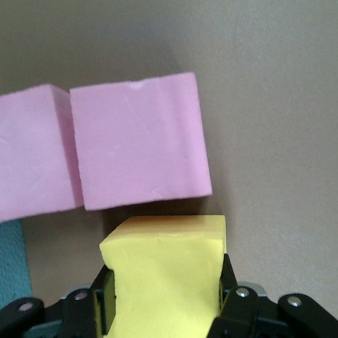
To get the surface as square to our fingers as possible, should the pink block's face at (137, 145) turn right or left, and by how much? turn it right by 4°
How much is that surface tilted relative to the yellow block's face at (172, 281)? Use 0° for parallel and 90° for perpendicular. 7°
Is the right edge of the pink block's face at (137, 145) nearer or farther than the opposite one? nearer
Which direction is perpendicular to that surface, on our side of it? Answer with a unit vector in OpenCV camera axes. (-0.12, 0.00, -0.99)
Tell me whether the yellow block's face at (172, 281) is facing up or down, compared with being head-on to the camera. down
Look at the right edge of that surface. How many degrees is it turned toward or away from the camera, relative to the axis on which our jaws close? toward by 6°
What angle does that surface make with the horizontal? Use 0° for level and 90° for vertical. 7°
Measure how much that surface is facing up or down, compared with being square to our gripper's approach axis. up by 1°
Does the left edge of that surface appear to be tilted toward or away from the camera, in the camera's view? away
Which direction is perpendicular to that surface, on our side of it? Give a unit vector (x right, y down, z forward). (-0.16, 0.11, -0.98)
